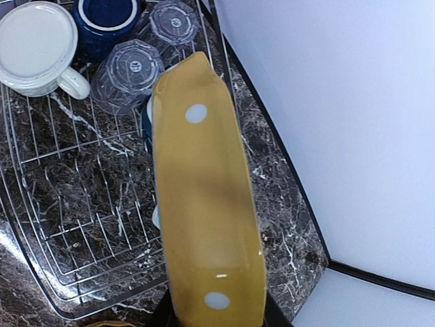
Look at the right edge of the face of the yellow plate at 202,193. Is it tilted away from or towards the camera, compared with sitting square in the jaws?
Towards the camera.

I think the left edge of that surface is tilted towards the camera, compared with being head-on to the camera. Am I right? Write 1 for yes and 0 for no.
0

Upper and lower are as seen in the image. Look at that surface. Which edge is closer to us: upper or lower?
The lower edge.

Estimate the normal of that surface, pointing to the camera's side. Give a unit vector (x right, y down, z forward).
[-0.23, -0.27, -0.93]

